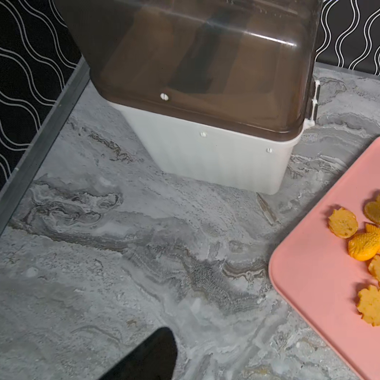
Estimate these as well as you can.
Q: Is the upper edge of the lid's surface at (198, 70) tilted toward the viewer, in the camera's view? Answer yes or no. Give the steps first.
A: Normal (right, down, forward): [-0.36, 0.81, -0.47]
Result: Yes
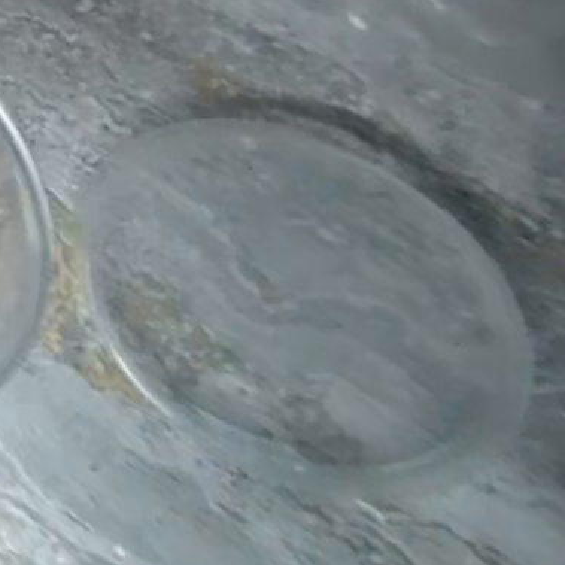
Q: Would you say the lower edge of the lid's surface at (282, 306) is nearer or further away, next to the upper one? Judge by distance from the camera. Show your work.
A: Normal (right, down, forward): [0.22, 0.28, -0.94]
Result: Further away
